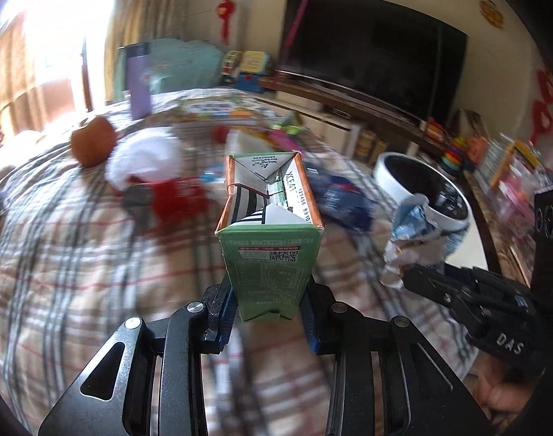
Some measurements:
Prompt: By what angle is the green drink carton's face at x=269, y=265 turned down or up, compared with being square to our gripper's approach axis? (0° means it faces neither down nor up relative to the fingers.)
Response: 28 deg down.

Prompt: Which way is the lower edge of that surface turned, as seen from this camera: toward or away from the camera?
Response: Away from the camera.

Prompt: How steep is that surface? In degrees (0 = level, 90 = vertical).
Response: 90 deg.

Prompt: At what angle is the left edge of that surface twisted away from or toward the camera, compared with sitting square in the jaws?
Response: 3 deg away from the camera.

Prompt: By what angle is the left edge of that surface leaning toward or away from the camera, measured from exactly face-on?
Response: 5 deg away from the camera.

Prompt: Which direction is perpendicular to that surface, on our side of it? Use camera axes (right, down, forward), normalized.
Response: (-0.02, 0.69, -0.72)

